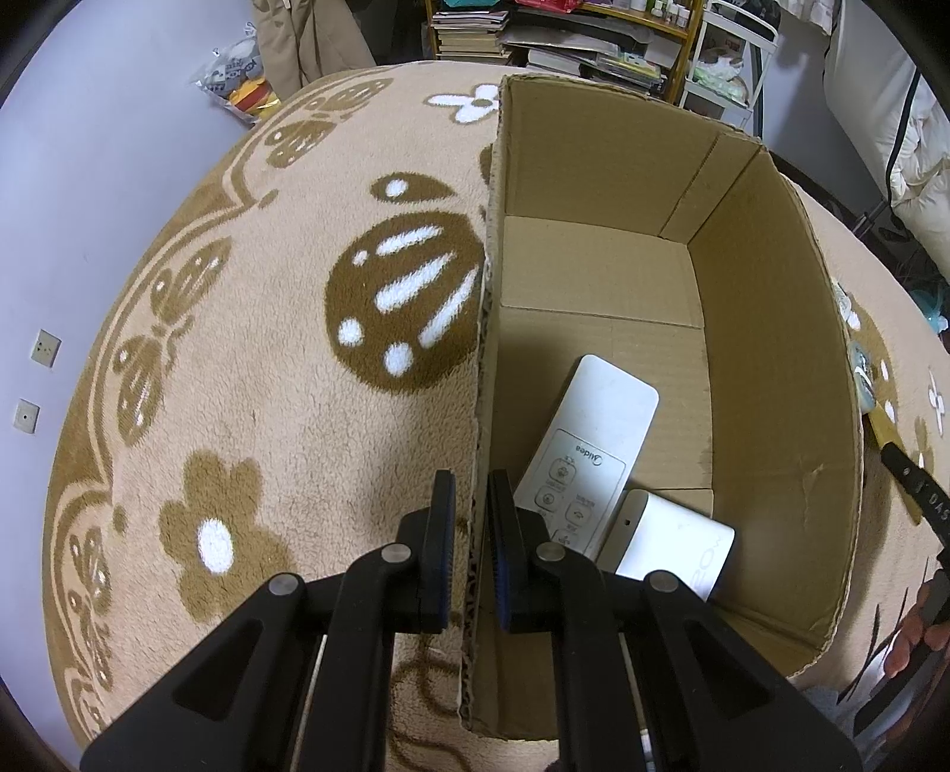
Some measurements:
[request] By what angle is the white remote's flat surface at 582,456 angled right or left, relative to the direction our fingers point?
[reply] left by 4°
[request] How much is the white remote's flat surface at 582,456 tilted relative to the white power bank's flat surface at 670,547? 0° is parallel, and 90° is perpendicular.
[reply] 1°
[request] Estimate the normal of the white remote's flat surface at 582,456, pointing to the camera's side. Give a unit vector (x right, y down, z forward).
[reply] x=-0.04, y=-0.26, z=-0.96
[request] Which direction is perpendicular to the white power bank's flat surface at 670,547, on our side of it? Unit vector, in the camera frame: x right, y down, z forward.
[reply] x=-0.03, y=-0.26, z=-0.97
